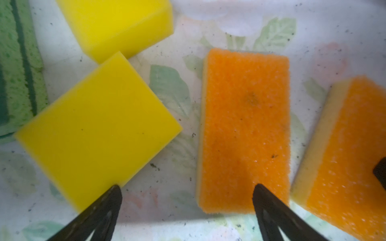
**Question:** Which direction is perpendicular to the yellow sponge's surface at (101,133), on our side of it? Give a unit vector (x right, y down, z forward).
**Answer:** x=0.09, y=-0.05, z=-0.99

